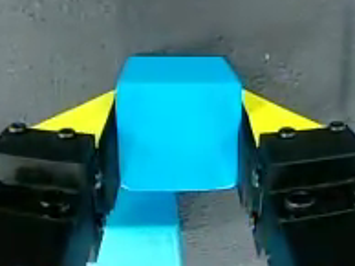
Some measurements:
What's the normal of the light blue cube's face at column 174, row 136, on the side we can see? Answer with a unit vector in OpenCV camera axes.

x=0.03, y=0.37, z=-0.93

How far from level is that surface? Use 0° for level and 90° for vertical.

5 degrees

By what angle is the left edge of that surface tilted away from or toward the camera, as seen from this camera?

Toward the camera by 2 degrees

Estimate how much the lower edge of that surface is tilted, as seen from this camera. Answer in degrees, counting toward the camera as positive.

-22

